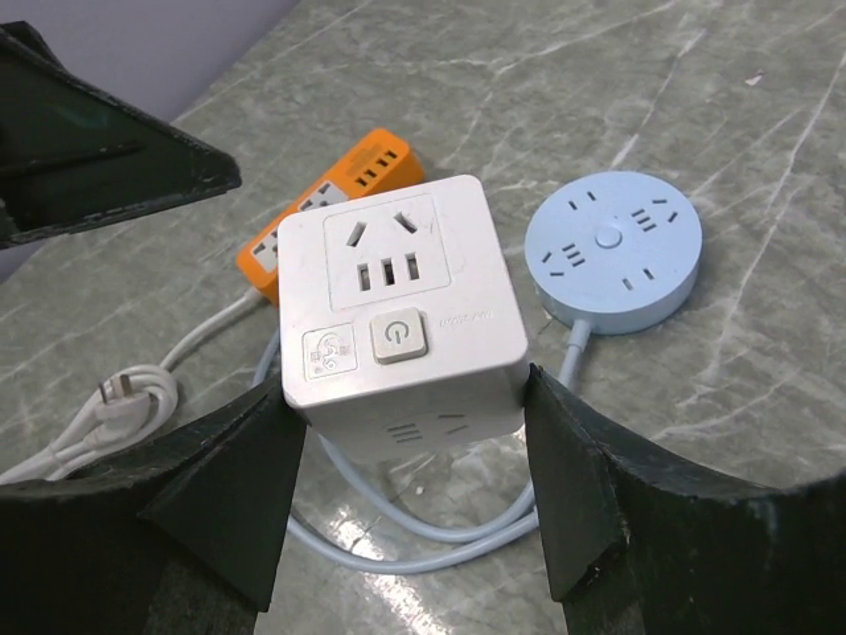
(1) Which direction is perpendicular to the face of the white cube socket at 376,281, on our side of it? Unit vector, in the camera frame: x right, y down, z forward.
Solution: x=-0.14, y=-0.47, z=-0.87
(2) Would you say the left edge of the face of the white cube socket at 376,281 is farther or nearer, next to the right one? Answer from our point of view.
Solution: farther
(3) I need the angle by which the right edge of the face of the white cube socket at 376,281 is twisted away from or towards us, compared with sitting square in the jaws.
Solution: towards us by 7 degrees
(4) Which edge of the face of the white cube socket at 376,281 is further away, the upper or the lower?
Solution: the upper edge
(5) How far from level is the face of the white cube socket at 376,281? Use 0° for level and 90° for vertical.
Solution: 12 degrees
